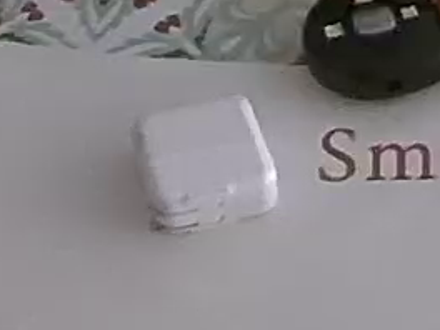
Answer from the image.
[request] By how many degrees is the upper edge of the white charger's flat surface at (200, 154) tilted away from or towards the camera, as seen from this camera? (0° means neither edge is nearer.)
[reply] 29 degrees away
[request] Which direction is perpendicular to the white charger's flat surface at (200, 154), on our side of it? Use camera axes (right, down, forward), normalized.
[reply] x=-0.06, y=-0.47, z=-0.88
